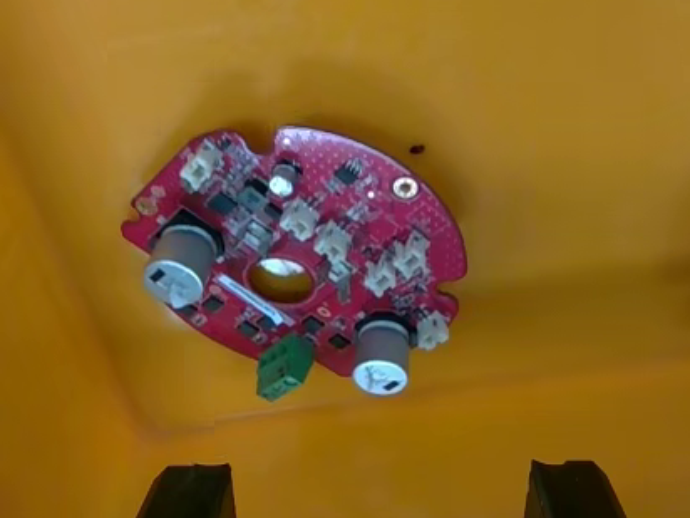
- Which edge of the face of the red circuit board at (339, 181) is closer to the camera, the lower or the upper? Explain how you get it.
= Normal (right, down, forward): x=-0.10, y=0.69, z=-0.72
Result: the upper edge
